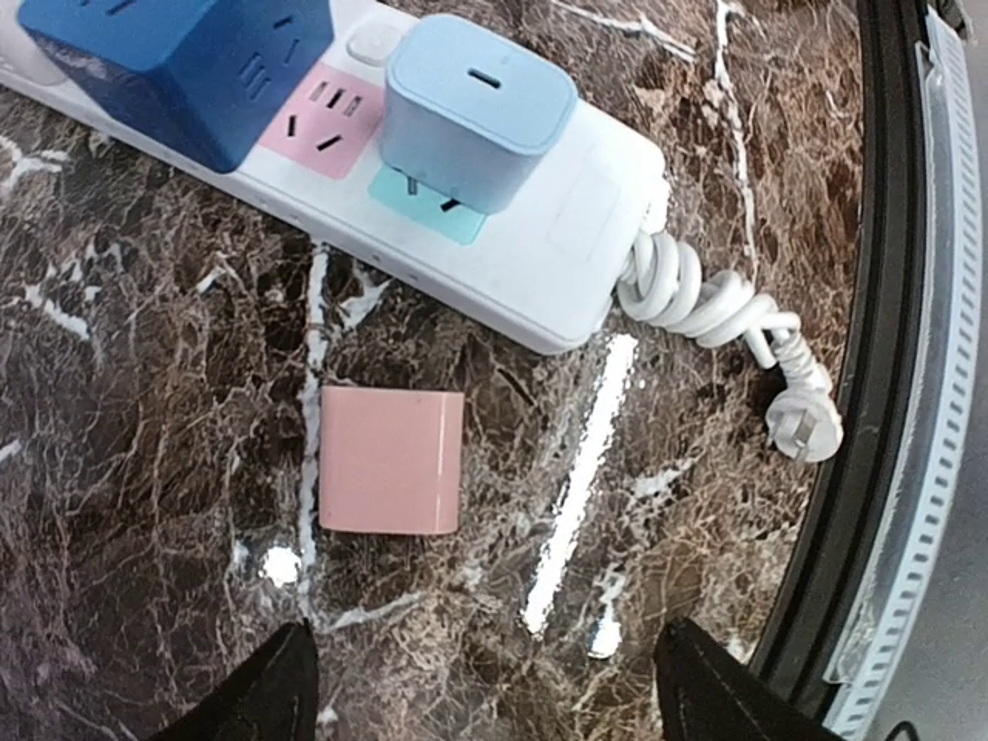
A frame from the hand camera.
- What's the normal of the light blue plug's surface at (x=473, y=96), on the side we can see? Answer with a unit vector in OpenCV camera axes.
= x=0.20, y=-0.04, z=-0.98
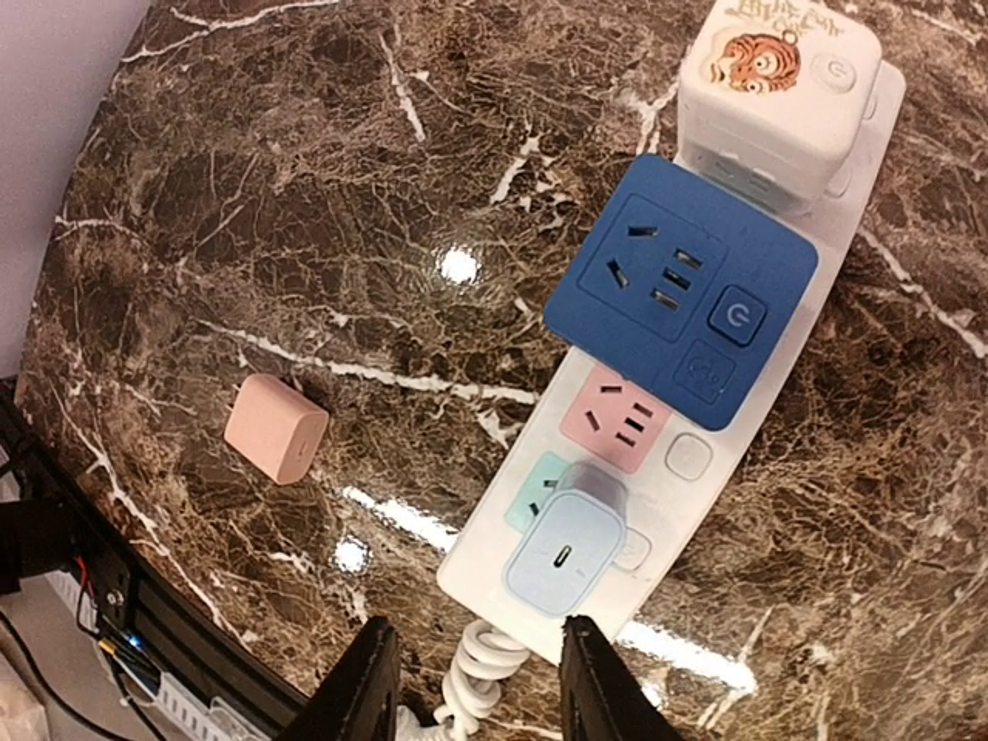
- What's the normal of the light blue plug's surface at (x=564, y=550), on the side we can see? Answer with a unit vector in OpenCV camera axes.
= x=-0.24, y=0.01, z=-0.97
